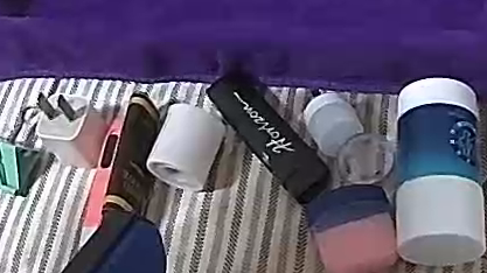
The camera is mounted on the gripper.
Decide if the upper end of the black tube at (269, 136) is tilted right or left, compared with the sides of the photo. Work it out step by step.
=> Ends: upper (221, 76); lower (319, 196)
Result: Left.
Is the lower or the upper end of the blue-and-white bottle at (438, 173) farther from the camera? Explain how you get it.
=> Ends: upper (431, 78); lower (444, 267)
Axis, lower to upper (right, down, forward): x=0.09, y=-0.88, z=0.46
Result: The upper end.
